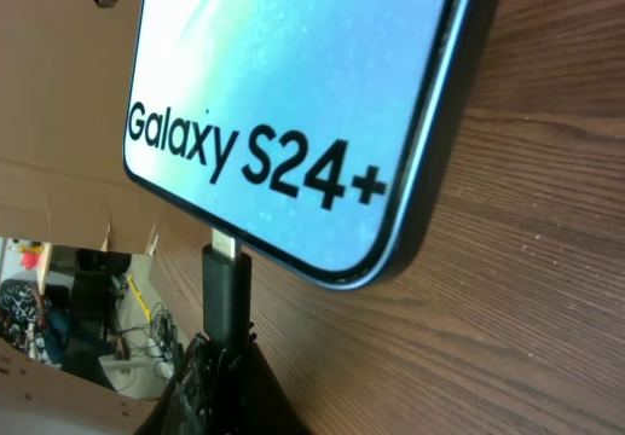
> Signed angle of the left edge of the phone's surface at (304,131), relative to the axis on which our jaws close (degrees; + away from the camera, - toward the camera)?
49
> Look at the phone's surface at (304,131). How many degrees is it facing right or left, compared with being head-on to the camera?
40 degrees left
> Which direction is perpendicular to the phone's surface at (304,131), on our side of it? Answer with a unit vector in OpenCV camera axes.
x=-0.61, y=-0.04, z=-0.79
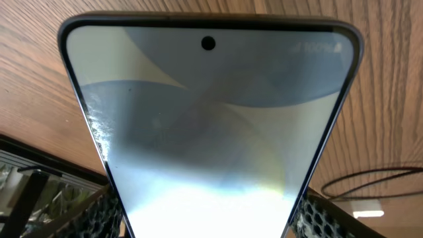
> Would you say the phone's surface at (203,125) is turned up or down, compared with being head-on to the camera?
down
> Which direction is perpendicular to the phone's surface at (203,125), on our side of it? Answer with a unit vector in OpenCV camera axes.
x=-0.05, y=0.51, z=-0.86
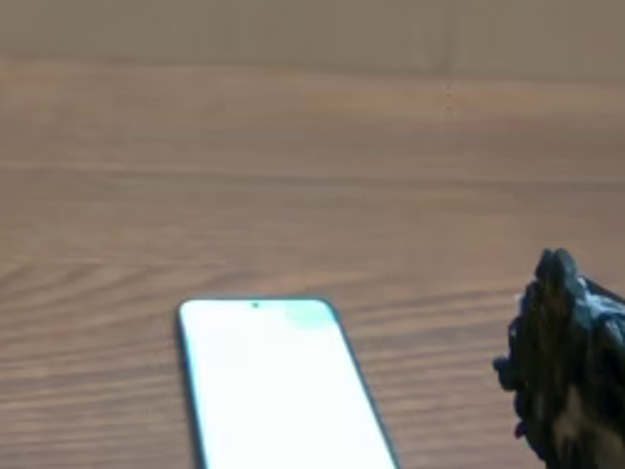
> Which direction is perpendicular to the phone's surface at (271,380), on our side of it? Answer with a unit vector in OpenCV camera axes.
x=0.16, y=-0.80, z=-0.58
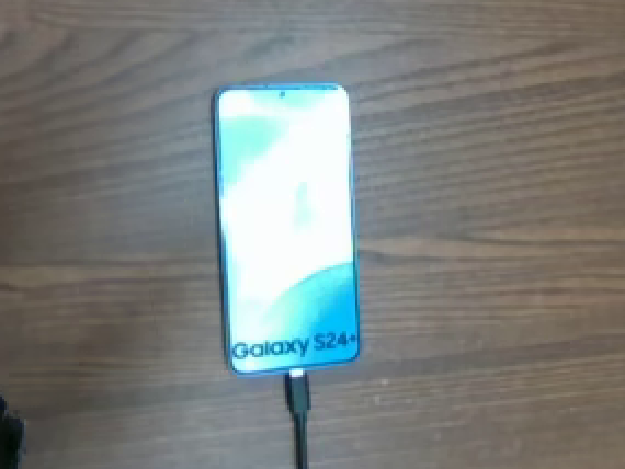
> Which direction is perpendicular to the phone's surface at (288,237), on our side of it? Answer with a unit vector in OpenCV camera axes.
x=0.21, y=0.04, z=-0.98
